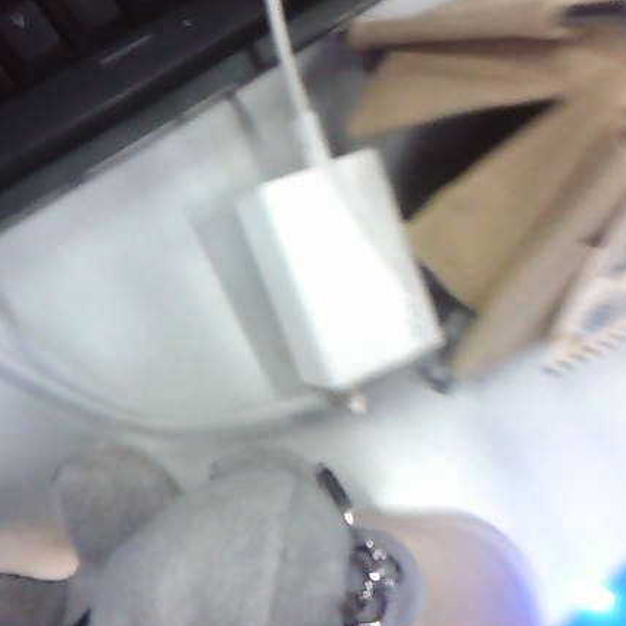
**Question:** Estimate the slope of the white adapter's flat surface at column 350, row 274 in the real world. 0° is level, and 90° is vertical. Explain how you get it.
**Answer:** Normal (right, down, forward): (0.35, 0.00, -0.94)
Up: (0.35, -0.11, -0.93)
Result: 6 degrees.

